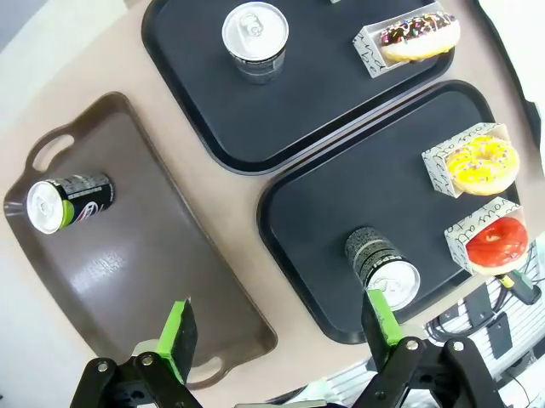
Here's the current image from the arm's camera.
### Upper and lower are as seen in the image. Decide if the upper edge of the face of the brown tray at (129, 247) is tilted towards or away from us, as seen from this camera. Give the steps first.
Normal (right, down, forward): x=-0.01, y=0.22, z=-0.98
Result: Towards.

